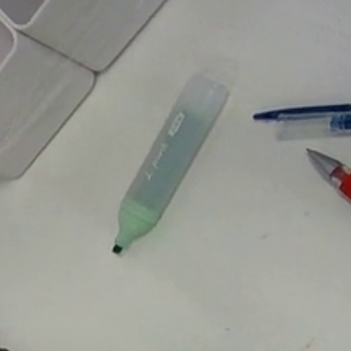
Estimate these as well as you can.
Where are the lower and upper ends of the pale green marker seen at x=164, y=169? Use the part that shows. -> x=116, y=253 and x=215, y=79
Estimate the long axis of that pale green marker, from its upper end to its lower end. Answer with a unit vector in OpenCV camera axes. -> x=-0.47, y=0.88, z=0.02
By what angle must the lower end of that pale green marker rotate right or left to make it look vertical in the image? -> turn it 30° right
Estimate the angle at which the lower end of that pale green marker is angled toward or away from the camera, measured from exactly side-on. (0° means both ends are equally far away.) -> 1° away
